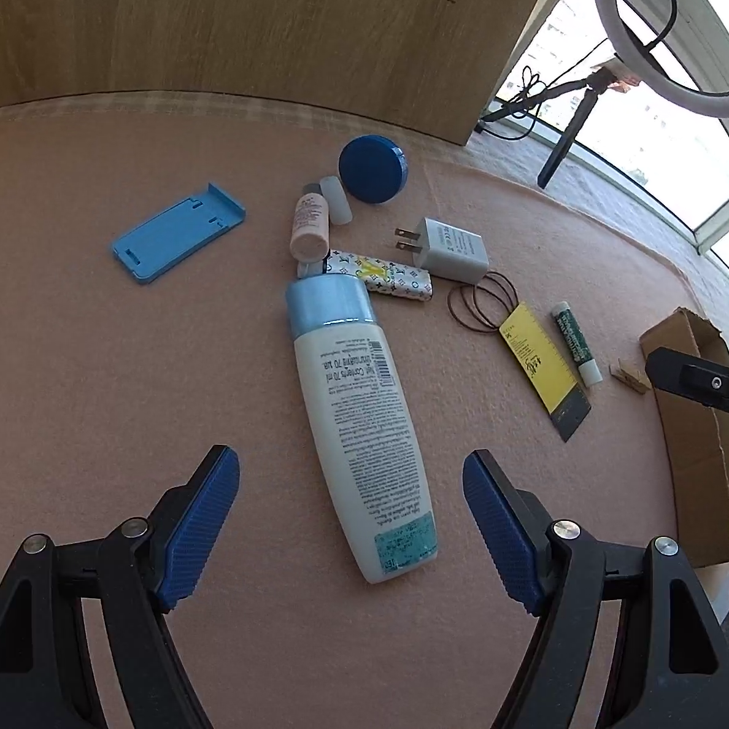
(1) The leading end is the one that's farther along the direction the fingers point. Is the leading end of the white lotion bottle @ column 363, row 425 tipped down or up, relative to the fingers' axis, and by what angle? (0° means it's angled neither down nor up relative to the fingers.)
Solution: up by 56 degrees
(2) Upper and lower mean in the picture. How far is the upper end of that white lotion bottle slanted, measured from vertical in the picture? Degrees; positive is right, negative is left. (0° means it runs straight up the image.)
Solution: -15
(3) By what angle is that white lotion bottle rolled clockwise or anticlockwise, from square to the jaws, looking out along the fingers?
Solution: anticlockwise by 18 degrees
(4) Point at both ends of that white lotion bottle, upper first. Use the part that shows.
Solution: column 322, row 273 and column 404, row 575
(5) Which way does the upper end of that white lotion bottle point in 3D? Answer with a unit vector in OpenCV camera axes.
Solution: [-0.26, -0.93, 0.26]
